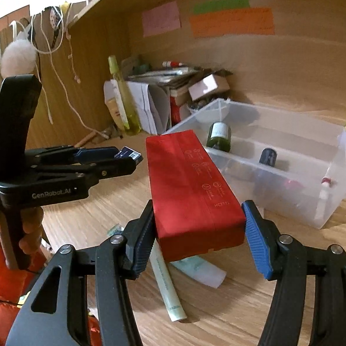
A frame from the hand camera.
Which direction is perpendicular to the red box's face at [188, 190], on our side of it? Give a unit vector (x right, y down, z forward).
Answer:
[-0.08, -0.78, -0.63]
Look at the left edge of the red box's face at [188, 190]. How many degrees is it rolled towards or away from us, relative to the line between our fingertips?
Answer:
0 degrees
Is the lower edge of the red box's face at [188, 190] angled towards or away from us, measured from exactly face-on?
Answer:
towards
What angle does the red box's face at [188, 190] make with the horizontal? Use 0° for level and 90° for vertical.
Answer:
9 degrees
